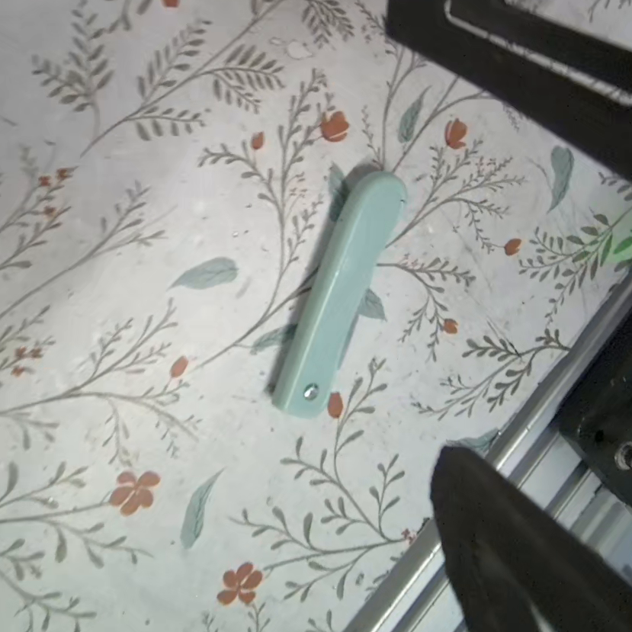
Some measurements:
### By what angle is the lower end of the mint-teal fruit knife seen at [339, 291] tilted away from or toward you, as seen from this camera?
6° away

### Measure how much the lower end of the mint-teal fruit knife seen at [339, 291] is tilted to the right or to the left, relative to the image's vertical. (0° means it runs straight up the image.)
21° left

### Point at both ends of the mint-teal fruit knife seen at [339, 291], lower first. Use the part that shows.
[292, 415] and [384, 170]

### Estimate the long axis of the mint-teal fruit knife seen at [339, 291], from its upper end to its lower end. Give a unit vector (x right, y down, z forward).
(-0.38, 0.91, 0.15)

